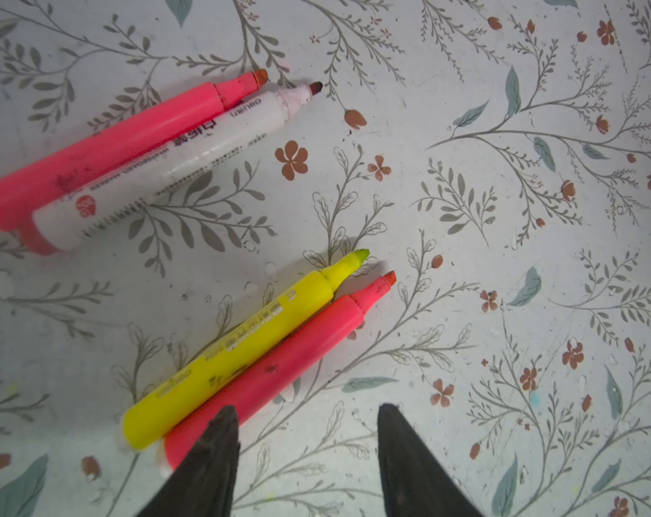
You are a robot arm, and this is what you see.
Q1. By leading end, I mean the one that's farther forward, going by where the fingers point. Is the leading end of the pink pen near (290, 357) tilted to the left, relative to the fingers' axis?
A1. no

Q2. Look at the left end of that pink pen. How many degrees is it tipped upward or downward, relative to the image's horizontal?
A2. downward by 37 degrees

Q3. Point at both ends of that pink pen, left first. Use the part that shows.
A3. (154, 458) and (397, 276)

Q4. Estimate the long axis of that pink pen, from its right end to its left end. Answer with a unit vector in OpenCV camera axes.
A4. [-0.81, 0.52, -0.27]

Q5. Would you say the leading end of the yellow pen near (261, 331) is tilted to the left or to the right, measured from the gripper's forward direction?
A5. to the right

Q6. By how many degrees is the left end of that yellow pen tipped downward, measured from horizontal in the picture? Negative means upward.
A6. 37

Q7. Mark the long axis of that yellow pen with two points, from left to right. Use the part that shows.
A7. (122, 437) and (368, 250)

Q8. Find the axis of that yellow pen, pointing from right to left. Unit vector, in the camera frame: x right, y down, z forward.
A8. [-0.79, 0.54, -0.29]

